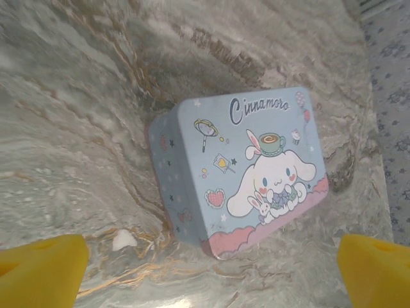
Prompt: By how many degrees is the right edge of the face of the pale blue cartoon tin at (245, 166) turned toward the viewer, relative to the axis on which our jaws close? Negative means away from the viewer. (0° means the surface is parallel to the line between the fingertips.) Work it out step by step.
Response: Normal (right, down, forward): [0.56, -0.10, -0.82]
Line between the fingertips: [1.00, 0.00, -0.03]
Result: -35

